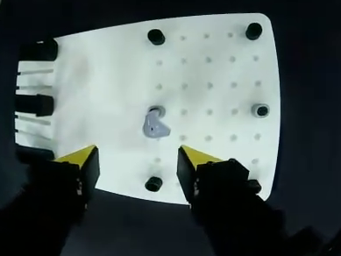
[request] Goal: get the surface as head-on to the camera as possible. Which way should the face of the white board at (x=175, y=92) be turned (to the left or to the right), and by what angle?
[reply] turn it right by 9°
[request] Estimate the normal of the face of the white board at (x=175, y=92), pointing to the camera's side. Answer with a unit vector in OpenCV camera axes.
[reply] x=-0.18, y=0.11, z=-0.98
